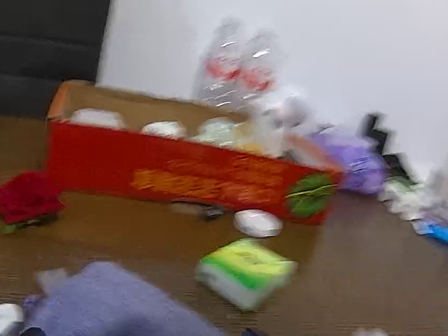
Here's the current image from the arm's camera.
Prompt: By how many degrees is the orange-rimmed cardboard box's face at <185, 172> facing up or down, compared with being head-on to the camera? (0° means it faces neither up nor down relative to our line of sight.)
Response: 26° down.

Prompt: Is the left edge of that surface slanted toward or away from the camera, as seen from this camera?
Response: Toward.

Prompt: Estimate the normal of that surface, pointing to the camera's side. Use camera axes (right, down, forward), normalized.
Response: x=0.28, y=0.42, z=-0.86

